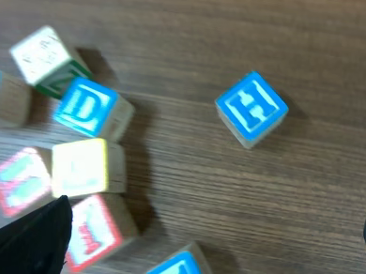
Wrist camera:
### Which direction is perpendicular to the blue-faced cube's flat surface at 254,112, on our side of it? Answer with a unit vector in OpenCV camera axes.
(-0.17, -0.18, -0.97)

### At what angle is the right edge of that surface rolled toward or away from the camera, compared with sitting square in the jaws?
Toward by 3 degrees

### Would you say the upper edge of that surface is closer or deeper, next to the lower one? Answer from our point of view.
Deeper

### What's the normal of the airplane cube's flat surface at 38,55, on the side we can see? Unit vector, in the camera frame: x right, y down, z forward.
(-0.20, -0.15, -0.97)

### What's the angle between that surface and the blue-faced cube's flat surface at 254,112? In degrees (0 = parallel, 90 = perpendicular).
2 degrees

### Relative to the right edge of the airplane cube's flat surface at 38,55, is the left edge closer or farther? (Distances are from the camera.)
Farther

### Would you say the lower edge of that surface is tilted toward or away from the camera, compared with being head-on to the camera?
Toward

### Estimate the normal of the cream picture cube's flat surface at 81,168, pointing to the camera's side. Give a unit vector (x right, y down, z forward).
(-0.17, -0.17, -0.97)

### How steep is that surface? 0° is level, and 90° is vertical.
1 degree

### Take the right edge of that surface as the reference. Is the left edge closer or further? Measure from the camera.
Further

